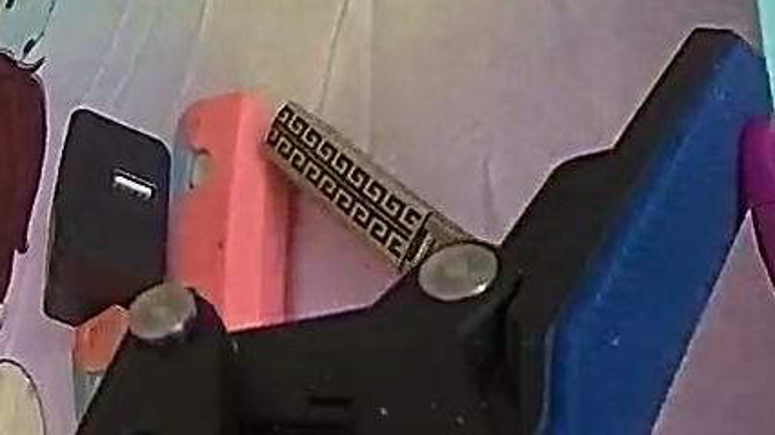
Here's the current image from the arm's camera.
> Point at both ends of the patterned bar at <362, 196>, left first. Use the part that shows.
<269, 117> and <460, 270>
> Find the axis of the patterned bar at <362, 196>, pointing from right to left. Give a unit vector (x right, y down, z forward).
[-0.54, -0.39, 0.75]
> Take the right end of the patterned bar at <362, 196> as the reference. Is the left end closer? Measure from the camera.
No.
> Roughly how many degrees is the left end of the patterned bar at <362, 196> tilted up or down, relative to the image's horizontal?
39° up.
